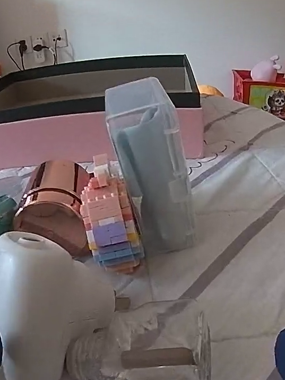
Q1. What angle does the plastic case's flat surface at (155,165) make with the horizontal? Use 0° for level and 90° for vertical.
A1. 85 deg

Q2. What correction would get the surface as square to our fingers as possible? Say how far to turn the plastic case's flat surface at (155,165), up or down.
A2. Turn it up by 20 deg

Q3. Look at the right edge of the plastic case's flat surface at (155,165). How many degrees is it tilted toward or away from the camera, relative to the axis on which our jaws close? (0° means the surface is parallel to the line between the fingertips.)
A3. Toward the camera by 2 deg

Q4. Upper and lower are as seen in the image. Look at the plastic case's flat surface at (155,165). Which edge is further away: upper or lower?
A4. The lower edge

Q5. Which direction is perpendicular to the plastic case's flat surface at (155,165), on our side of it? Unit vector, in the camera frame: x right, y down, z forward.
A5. x=-0.02, y=0.45, z=-0.89

